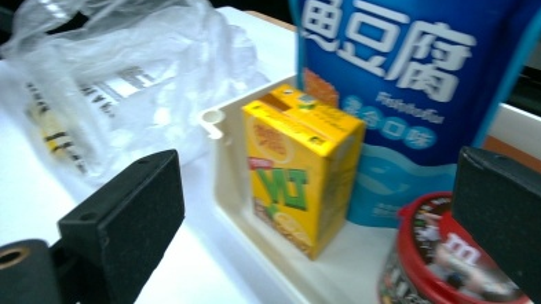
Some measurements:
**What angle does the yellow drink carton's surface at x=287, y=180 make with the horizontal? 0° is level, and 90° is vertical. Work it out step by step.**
Normal (right, down, forward): (-0.69, 0.50, -0.53)
Up: (-0.03, -0.73, -0.68)
Result: 89 degrees

